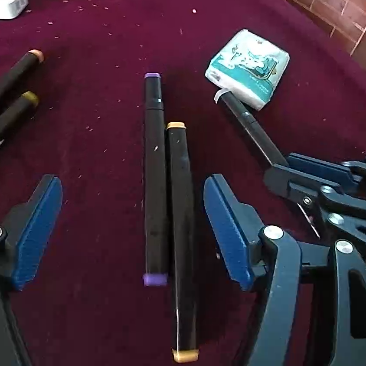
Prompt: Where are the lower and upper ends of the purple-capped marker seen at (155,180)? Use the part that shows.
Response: (157,286) and (151,73)

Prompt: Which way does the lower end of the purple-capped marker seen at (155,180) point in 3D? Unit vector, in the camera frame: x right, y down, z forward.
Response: (0.08, 0.93, -0.36)

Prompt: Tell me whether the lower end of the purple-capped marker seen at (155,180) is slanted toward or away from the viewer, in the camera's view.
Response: toward

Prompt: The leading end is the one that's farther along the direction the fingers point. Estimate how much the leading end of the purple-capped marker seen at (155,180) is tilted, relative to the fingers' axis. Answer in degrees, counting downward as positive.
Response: -38

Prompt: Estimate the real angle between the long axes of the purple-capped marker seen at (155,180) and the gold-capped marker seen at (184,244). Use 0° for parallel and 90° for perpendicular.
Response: 4 degrees

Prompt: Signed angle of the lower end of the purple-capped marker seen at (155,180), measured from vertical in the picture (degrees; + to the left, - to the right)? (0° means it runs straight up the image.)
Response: -2

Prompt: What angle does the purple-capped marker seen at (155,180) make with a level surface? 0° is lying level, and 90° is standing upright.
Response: 1 degree

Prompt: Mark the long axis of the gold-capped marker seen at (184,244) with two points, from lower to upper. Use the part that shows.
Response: (183,362) and (176,121)

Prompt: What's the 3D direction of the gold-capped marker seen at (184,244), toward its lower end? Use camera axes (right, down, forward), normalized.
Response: (0.07, 0.90, -0.42)

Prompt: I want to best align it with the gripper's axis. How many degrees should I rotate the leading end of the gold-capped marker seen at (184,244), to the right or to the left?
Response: turn it left by 3 degrees

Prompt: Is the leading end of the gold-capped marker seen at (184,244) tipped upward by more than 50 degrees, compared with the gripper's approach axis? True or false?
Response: false

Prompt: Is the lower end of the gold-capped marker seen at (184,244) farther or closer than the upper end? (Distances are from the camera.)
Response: closer

